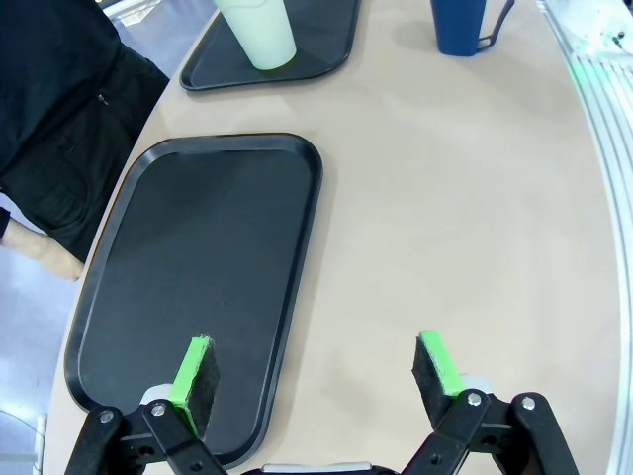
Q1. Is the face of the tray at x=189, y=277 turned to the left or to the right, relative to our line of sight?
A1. left

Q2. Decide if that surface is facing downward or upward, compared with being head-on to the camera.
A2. up

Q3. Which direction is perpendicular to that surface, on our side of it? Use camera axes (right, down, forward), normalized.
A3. x=-0.23, y=-0.41, z=-0.88

